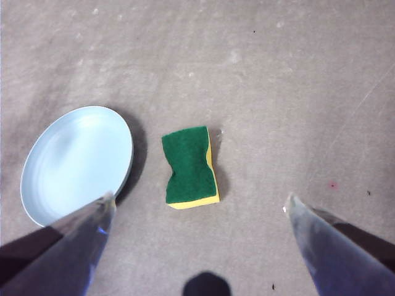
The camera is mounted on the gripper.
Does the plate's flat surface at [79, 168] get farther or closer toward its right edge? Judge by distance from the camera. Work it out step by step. Normal (right, down, forward): x=-0.32, y=-0.38, z=-0.87
Result: Closer
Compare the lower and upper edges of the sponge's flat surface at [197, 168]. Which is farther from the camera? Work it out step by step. Normal (right, down, forward): x=-0.39, y=-0.32, z=-0.86
Result: The upper edge
